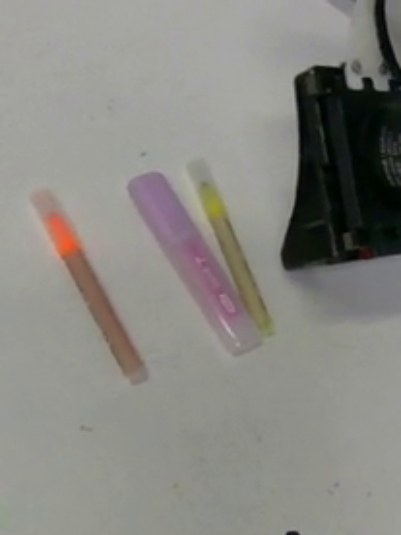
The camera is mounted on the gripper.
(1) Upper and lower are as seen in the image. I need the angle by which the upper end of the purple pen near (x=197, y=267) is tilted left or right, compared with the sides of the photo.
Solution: 32° left
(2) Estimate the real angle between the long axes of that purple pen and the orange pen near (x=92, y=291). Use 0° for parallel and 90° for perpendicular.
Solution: 6°
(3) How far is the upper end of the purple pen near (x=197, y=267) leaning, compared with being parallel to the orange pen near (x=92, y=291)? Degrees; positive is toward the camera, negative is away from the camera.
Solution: 5
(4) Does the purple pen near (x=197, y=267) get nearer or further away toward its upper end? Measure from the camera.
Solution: further away
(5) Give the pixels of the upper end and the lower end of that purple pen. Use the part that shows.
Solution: (x=140, y=176) and (x=249, y=351)
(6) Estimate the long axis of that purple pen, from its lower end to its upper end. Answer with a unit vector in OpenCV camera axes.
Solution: x=-0.49, y=-0.82, z=0.29
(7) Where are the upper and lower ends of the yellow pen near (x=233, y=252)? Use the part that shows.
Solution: (x=195, y=161) and (x=268, y=336)
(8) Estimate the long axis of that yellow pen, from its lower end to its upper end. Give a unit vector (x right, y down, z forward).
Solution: x=-0.32, y=-0.84, z=0.43
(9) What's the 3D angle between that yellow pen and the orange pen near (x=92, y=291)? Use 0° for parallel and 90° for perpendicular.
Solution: 7°
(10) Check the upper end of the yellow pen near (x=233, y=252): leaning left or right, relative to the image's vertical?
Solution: left
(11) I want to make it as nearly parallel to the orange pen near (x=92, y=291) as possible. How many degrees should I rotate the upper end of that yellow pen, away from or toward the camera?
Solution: turn it 5° toward the camera
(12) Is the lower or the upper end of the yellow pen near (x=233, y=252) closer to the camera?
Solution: the lower end
